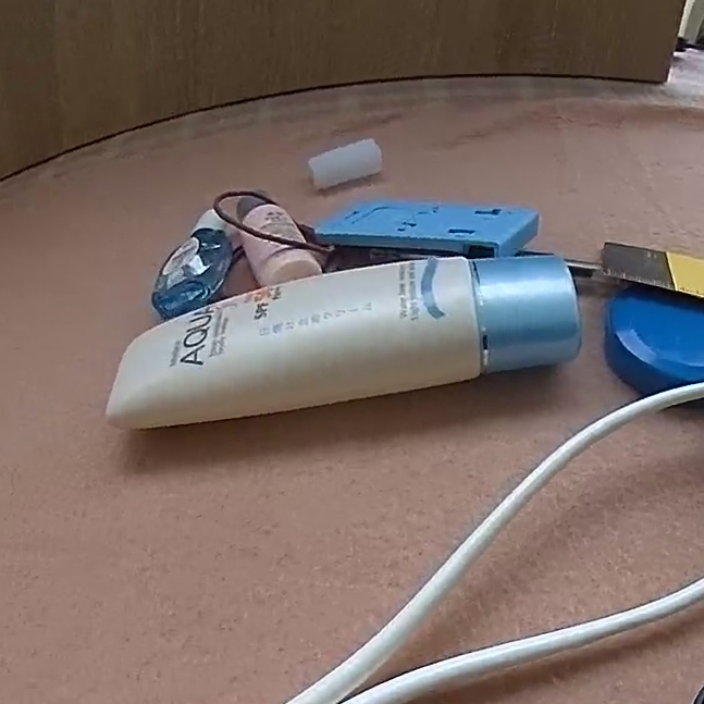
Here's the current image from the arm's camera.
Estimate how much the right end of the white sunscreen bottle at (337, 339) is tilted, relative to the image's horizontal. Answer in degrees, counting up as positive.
10

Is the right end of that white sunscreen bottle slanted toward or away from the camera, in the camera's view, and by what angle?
8 degrees toward

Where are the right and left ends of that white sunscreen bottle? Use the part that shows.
(579, 310) and (103, 393)

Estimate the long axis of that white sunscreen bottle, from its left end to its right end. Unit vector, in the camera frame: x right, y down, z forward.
(0.99, -0.13, -0.10)

